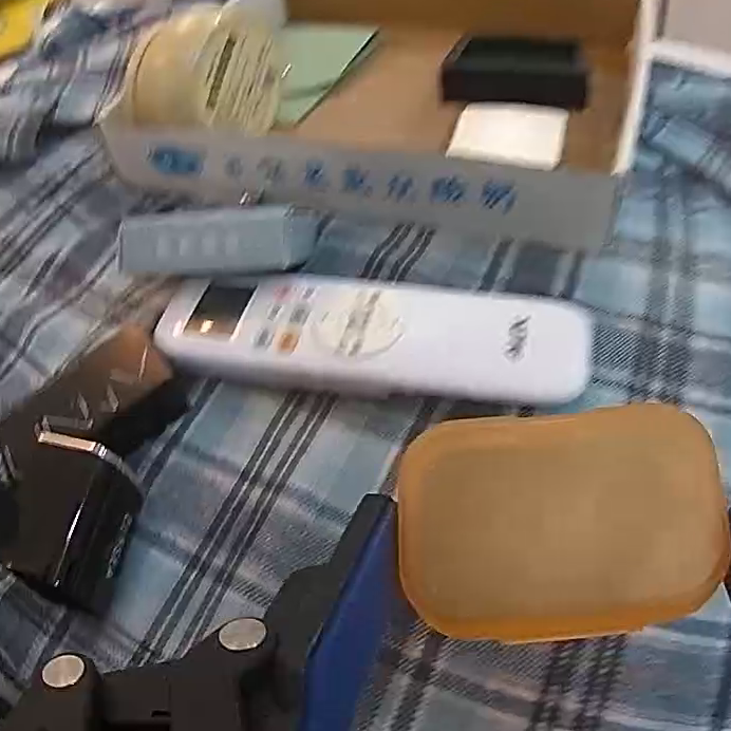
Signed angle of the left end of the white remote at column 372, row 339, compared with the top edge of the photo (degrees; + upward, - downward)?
5

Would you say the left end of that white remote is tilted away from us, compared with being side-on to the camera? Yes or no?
yes

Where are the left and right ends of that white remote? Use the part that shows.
column 156, row 319 and column 591, row 358

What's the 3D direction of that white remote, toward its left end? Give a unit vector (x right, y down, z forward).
x=-0.96, y=-0.09, z=0.27

